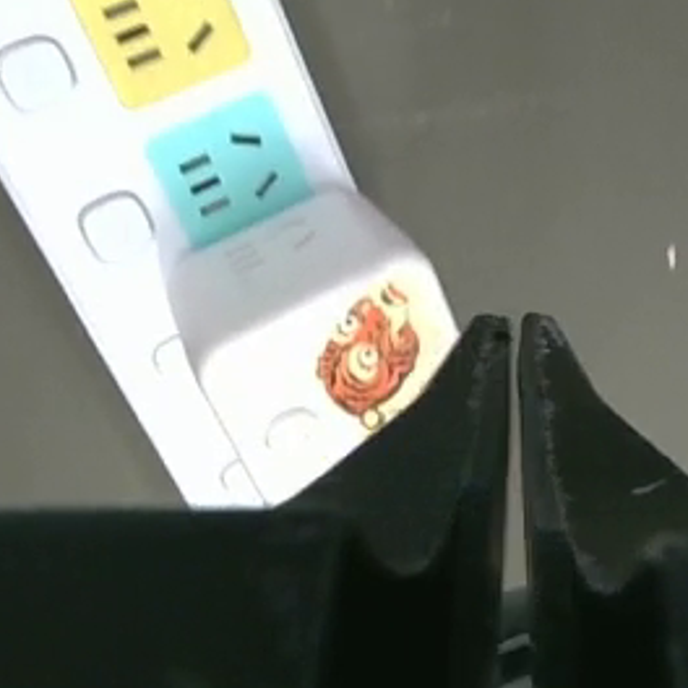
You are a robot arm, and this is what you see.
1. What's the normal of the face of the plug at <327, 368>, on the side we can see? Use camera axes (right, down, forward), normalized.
(0.28, 0.39, -0.88)
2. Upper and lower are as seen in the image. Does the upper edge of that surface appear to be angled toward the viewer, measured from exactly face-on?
yep
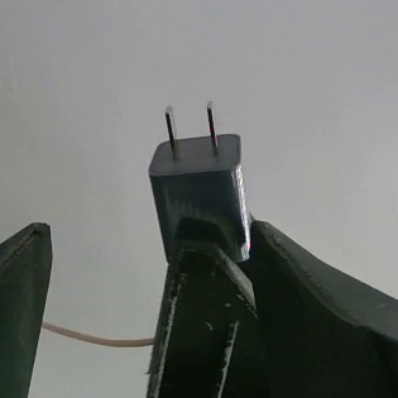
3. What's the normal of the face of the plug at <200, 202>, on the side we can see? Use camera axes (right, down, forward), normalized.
(-0.05, 0.48, -0.88)
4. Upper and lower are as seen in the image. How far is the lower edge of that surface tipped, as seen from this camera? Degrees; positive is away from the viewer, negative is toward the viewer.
29
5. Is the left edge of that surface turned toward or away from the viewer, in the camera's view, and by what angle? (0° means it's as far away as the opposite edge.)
away by 3 deg
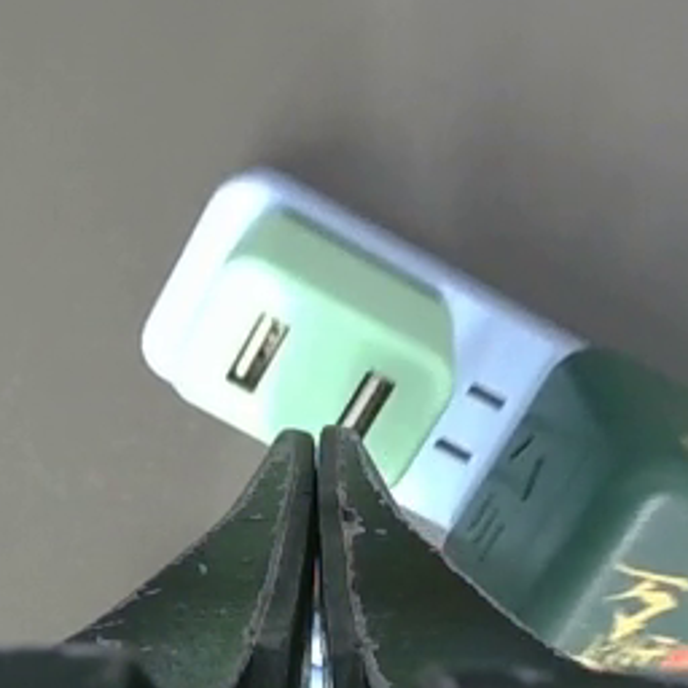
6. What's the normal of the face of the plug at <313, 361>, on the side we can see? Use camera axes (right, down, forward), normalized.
(-0.09, 0.21, -0.97)
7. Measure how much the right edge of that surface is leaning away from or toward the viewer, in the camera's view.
toward by 7 deg
